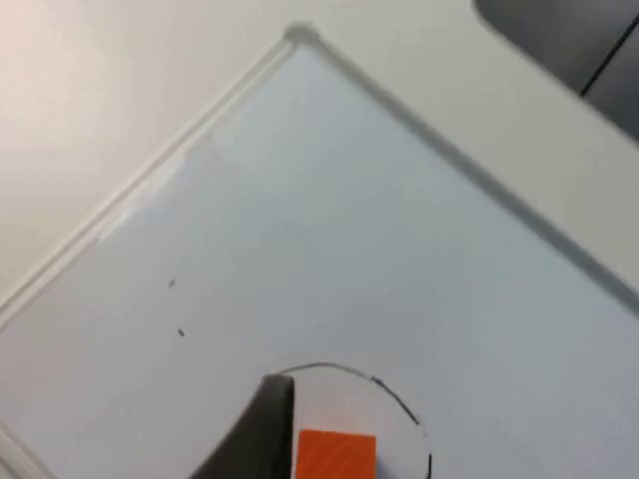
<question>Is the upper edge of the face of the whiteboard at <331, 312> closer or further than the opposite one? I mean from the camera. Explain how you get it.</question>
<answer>Normal (right, down, forward): x=0.05, y=-0.32, z=-0.95
Result: further</answer>
